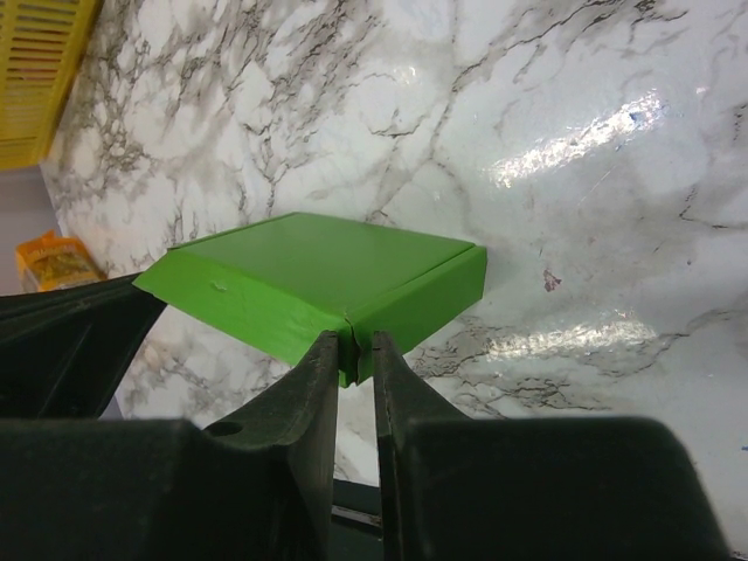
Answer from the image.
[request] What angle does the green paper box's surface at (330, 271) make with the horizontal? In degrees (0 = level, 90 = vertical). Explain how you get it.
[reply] Normal (right, down, forward): [-0.07, -0.91, -0.40]
Up: [-0.68, 0.23, -0.70]
Result: 83°
